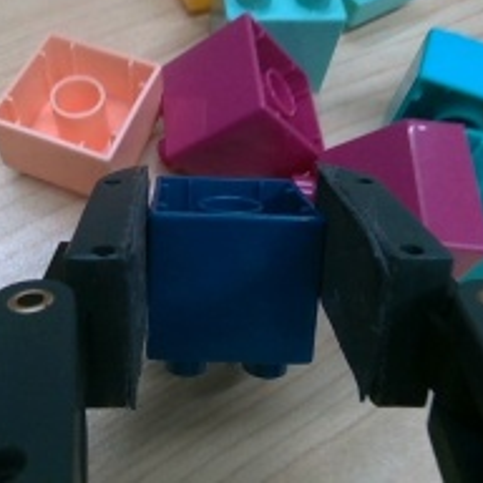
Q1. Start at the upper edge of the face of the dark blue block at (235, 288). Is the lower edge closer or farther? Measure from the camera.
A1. farther

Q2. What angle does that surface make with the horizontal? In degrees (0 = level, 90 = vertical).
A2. 41°

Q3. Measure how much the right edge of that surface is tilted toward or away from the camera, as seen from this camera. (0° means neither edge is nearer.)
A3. 4° away

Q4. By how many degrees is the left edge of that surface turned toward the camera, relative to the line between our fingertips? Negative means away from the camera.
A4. -2

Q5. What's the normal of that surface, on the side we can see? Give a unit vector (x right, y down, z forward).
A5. x=0.08, y=0.25, z=-0.96

